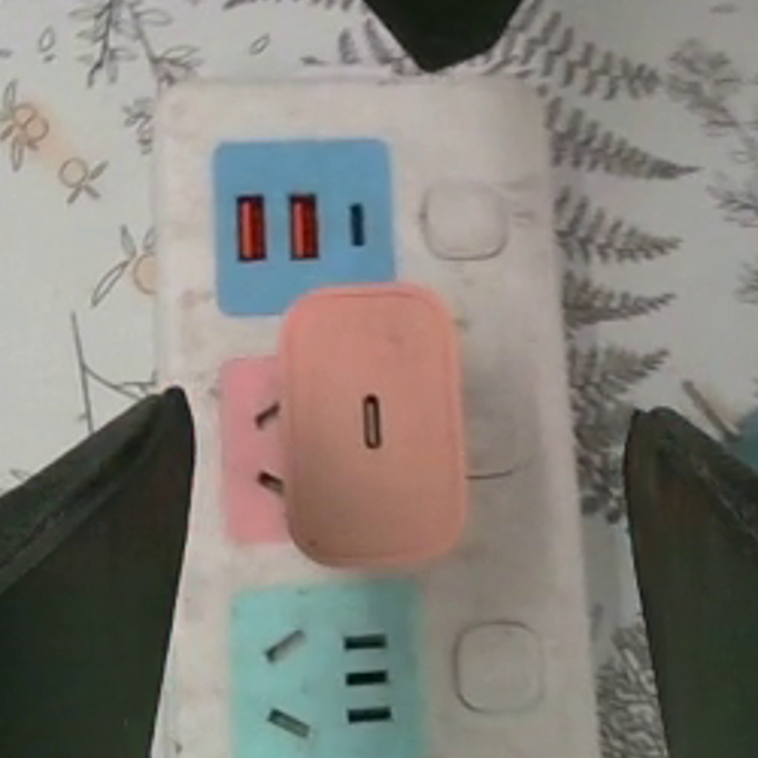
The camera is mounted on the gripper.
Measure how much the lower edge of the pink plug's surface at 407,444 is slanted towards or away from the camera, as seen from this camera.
Towards by 7°
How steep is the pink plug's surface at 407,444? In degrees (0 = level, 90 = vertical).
3°
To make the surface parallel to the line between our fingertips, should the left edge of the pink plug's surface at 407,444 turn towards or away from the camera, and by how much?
Turn it away from the camera by 6°
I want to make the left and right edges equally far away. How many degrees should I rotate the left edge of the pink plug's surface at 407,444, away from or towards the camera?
Turn it away from the camera by 5°
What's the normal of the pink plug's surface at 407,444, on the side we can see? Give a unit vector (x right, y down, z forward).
(0.07, -0.18, -0.98)
